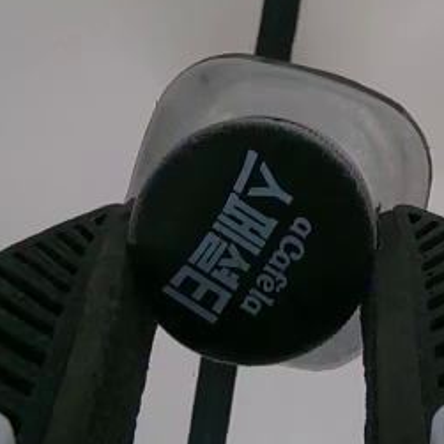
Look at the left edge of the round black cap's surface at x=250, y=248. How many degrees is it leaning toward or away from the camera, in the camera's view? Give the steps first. Normal (right, down, forward): (-0.17, 0.20, -0.96)
Result: away from the camera by 8 degrees
